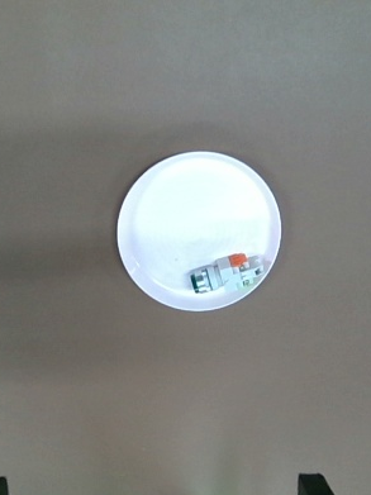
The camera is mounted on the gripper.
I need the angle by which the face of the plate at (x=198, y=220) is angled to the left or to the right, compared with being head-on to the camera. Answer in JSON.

{"direction": "right", "degrees": 4}

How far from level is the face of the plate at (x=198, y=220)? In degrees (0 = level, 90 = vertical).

1 degree.

